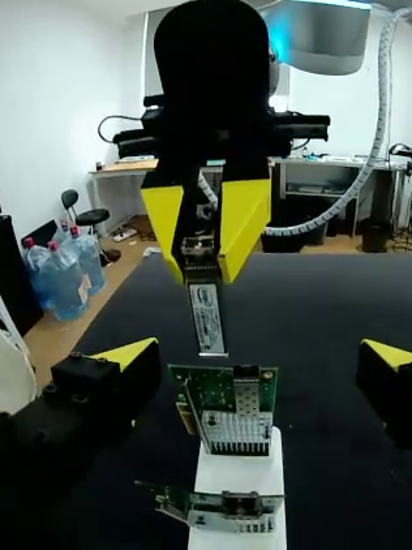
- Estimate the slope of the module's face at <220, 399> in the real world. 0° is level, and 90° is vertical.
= 86 degrees
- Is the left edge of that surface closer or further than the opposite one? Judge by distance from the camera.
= further
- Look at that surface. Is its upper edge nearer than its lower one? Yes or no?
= yes
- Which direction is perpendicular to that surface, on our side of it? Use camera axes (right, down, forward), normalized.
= (-0.19, 0.45, -0.87)
